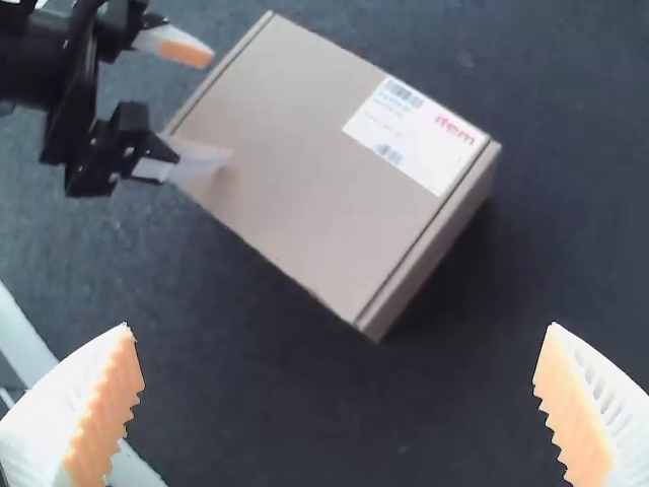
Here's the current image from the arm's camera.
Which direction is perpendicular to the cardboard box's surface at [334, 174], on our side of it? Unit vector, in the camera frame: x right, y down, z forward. (-0.23, -0.22, -0.95)
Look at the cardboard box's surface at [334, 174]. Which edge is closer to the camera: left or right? right
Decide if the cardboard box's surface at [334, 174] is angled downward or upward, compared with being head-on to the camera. up
